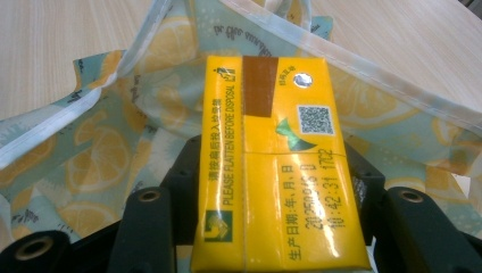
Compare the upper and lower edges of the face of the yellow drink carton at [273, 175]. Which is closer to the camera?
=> The lower edge.
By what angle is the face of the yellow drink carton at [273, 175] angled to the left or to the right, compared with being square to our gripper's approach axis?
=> To the left by 6°.
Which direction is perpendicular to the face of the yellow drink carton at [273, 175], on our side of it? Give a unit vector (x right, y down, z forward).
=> x=-0.07, y=-0.42, z=-0.91
